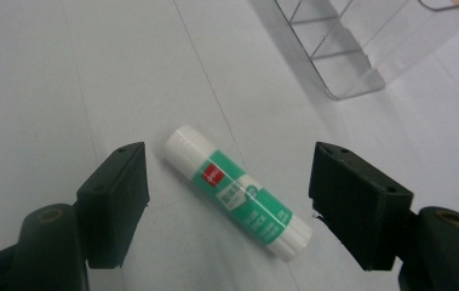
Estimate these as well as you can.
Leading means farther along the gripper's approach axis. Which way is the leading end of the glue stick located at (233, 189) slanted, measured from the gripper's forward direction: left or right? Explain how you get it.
Ends: left (172, 135); right (302, 249)
Axis, right to left (right, down, forward): (-0.76, -0.65, 0.09)
Fingers: (-0.09, -0.31, 0.95)
Result: Left
